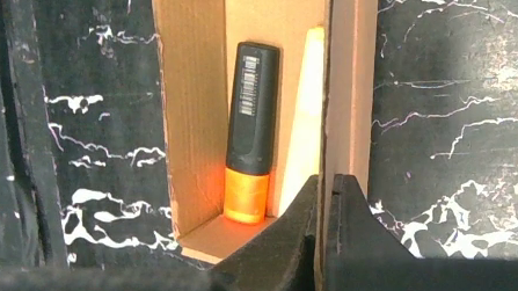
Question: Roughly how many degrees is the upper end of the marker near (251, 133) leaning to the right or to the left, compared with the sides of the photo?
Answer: 5 degrees to the right.

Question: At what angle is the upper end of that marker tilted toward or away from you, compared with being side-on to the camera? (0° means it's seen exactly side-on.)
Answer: 14 degrees toward me.

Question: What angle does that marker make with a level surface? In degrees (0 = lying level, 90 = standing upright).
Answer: 2 degrees.

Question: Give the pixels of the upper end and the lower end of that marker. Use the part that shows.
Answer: (259, 43) and (242, 223)

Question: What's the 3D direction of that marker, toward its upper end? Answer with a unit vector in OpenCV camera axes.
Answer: [0.09, -0.96, -0.26]

